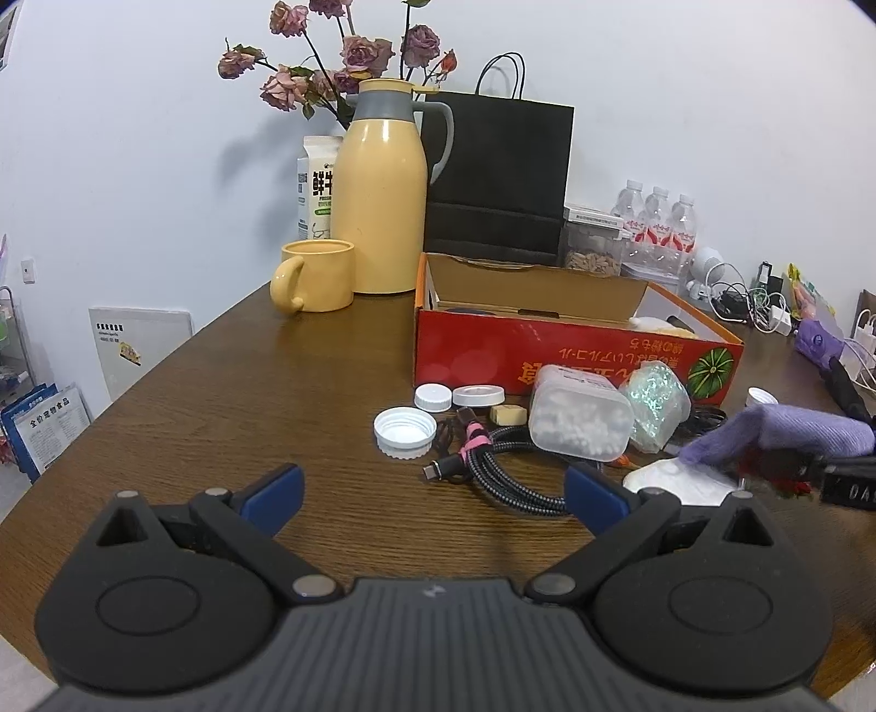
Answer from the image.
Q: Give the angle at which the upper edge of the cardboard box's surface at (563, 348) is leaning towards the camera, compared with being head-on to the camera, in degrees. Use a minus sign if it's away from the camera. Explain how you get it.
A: Normal (right, down, forward): (0.01, 0.48, -0.88)
Result: 29
